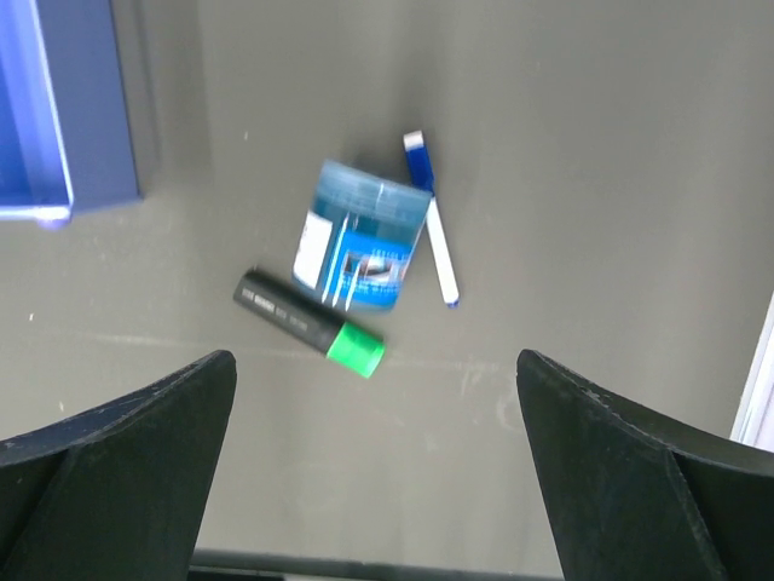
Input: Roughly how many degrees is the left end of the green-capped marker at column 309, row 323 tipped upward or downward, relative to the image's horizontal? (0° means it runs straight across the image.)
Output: upward by 30 deg
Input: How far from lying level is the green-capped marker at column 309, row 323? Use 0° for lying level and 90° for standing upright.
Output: 4 deg
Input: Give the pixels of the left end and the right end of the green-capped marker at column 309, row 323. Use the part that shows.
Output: column 239, row 282 and column 378, row 363
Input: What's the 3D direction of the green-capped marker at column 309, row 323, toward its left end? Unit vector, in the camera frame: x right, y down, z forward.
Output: x=-0.86, y=-0.51, z=-0.05
